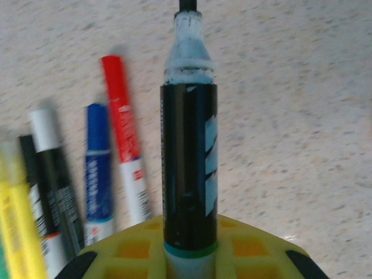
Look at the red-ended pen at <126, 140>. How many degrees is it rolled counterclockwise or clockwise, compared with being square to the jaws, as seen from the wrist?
Counterclockwise by 11 degrees.
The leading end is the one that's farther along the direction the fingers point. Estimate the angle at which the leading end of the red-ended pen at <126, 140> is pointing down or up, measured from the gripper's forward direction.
Up by 65 degrees.
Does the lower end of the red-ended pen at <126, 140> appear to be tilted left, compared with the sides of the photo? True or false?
False.
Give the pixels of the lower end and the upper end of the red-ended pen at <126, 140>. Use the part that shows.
<142, 222> and <110, 55>
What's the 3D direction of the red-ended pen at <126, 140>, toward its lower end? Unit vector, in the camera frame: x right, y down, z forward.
(0.19, 0.98, 0.01)
